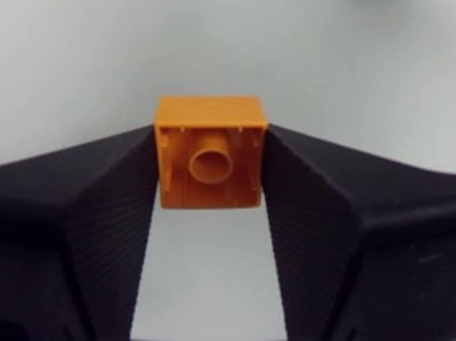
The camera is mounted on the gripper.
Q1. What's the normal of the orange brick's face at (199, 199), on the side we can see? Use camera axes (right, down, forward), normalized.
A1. [0.04, 0.50, -0.87]

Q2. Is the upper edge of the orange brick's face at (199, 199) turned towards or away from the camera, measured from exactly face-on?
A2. towards

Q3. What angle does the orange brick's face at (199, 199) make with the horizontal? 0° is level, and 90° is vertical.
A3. 8°

